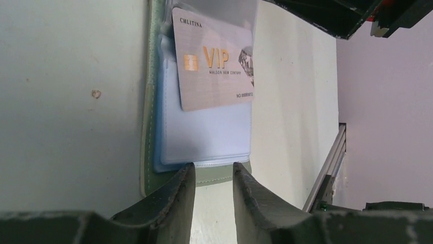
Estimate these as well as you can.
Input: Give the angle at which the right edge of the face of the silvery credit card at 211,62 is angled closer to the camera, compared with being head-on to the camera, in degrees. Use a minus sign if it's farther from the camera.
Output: -53
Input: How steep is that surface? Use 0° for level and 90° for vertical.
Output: 1 degree
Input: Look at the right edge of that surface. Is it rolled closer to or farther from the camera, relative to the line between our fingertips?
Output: Farther
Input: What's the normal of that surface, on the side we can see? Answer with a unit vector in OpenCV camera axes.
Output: [0.80, 0.01, -0.60]
